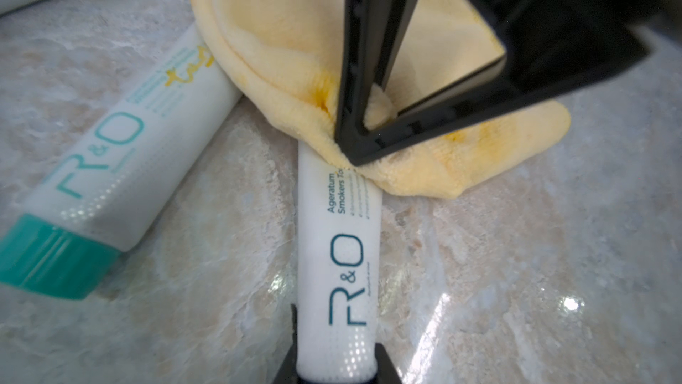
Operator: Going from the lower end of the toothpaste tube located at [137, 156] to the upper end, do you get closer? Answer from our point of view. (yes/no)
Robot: no
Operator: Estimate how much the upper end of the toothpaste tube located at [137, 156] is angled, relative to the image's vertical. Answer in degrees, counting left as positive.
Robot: -36
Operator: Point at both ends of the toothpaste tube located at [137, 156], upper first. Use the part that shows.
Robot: [217, 48] and [37, 293]
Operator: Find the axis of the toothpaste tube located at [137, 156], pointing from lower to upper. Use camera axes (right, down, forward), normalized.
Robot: x=0.27, y=-0.83, z=0.49
